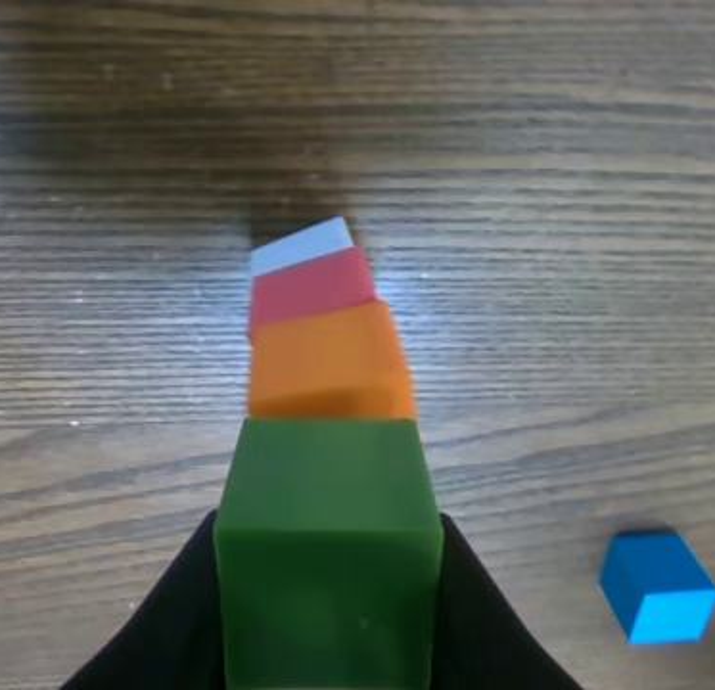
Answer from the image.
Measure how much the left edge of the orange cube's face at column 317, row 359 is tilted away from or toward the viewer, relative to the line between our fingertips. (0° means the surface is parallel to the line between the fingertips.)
13 degrees away from the viewer
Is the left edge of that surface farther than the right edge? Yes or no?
yes
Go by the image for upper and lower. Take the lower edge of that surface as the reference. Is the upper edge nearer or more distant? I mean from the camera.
more distant
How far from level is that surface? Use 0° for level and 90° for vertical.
84 degrees
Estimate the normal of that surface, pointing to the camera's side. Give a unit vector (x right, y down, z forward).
(-0.19, -0.79, -0.58)
